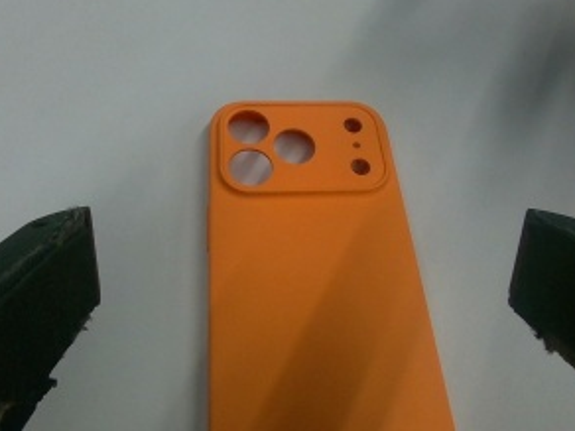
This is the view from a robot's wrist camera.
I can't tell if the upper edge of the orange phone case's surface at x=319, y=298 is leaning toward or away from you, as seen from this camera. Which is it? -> away
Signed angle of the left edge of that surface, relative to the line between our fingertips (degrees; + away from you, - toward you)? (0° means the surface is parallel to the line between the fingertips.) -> -4
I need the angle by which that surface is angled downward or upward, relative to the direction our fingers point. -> up by 44 degrees
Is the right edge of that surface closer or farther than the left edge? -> farther
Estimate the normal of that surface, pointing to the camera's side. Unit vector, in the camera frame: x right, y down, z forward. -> x=0.11, y=-0.40, z=-0.91
